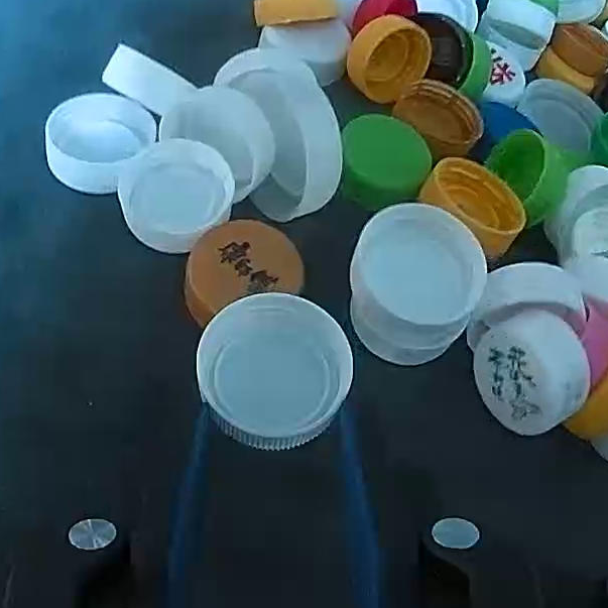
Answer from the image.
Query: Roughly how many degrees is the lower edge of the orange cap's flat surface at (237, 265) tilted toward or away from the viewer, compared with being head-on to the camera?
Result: Toward the viewer by 26°.
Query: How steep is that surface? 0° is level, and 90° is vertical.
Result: 5°.
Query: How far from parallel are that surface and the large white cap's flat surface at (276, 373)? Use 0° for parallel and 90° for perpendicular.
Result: 4°.
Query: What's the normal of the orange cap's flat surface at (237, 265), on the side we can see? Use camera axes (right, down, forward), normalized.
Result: [0.17, -0.38, -0.91]
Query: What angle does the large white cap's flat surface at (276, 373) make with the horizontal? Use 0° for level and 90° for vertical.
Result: 8°.
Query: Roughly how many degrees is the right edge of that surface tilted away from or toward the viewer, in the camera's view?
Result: Away from the viewer by 3°.
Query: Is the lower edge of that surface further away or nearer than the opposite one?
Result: Nearer.
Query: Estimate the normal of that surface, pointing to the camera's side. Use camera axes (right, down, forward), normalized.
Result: [0.10, -0.39, -0.92]
